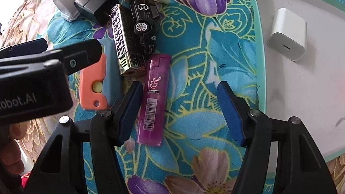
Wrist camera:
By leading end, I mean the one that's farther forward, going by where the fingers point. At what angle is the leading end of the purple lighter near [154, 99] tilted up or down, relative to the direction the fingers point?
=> 45 deg up
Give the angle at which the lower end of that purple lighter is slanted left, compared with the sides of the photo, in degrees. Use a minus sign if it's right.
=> 7
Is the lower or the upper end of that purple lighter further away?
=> Upper
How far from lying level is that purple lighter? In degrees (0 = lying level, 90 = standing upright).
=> 2 deg
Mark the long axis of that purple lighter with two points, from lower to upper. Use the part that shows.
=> [148, 145] and [160, 53]
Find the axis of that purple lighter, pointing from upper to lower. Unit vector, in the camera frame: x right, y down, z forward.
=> (-0.09, 0.98, -0.18)
